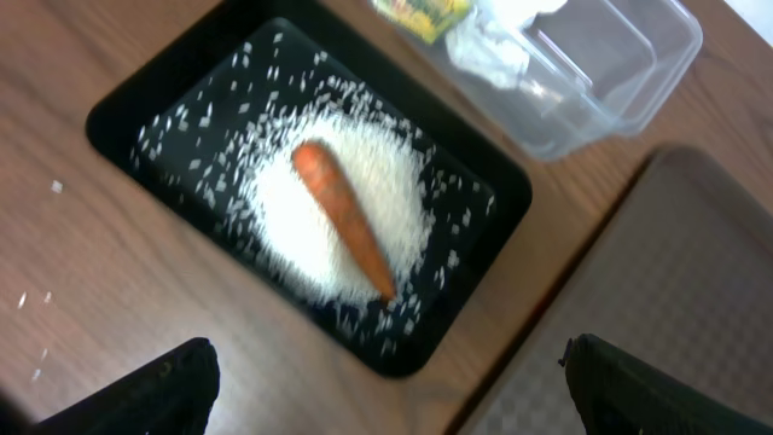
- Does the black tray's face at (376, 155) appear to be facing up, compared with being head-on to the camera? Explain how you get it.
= Normal (right, down, forward): [0.20, -0.20, -0.96]
Result: Yes.
